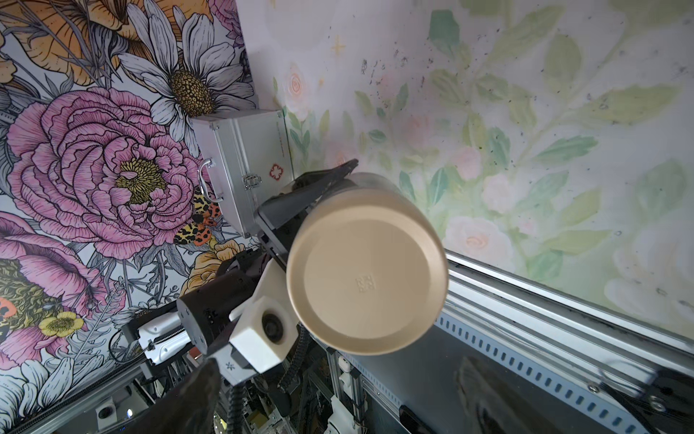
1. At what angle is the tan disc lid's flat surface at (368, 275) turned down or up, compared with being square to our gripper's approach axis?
up by 11°
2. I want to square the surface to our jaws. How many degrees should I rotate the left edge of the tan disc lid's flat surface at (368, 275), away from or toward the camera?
turn it toward the camera by 3°
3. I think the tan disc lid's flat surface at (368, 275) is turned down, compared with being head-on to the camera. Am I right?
yep
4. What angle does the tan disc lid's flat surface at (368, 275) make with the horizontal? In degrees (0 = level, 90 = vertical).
44°
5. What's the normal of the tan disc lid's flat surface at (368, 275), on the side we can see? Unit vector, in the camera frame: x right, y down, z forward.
(-0.04, 0.23, -0.97)
